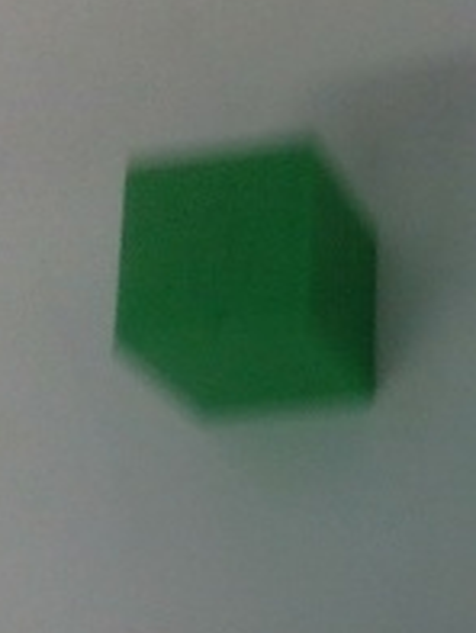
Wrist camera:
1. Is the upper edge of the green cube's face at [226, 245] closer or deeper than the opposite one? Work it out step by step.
Normal (right, down, forward): [-0.35, -0.31, -0.88]
Result: Deeper
